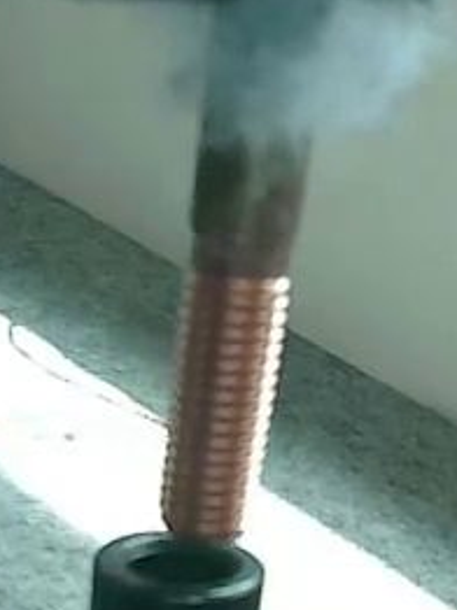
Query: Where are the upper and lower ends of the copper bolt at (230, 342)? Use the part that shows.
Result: (257, 138) and (203, 537)
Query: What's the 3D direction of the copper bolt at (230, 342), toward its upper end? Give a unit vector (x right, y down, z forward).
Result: [0.12, -0.92, -0.37]
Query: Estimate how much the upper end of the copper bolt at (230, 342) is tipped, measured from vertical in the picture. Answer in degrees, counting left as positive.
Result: -8
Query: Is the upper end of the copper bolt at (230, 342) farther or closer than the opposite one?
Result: closer
